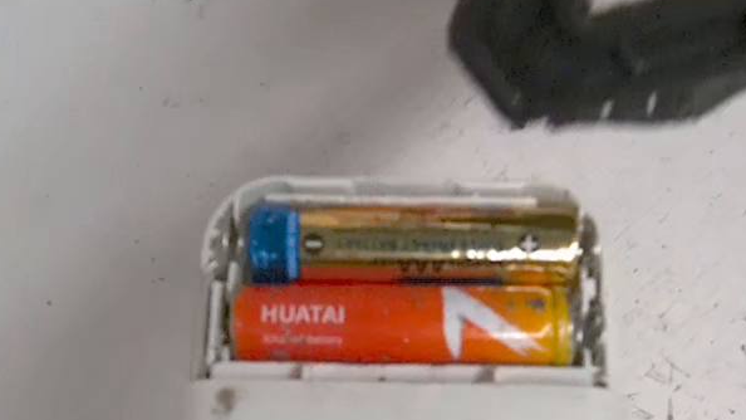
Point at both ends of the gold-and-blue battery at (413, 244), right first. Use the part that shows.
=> (584, 246) and (244, 242)
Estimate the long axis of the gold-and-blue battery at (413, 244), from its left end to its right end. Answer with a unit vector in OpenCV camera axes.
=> [1.00, 0.01, -0.04]
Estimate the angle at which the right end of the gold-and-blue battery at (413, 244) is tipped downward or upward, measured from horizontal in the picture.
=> Down by 1°
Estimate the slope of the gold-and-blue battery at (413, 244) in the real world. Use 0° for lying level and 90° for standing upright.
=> 3°
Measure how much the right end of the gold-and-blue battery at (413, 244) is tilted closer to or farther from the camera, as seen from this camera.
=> 0°
